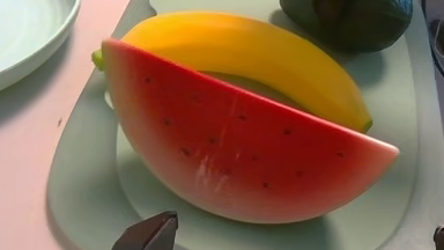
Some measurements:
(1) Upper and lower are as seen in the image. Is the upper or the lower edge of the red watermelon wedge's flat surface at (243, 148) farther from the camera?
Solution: The lower edge
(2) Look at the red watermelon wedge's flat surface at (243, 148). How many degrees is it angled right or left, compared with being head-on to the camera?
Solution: 15 degrees left
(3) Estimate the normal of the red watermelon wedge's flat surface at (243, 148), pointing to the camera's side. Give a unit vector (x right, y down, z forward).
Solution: x=-0.29, y=0.27, z=-0.92
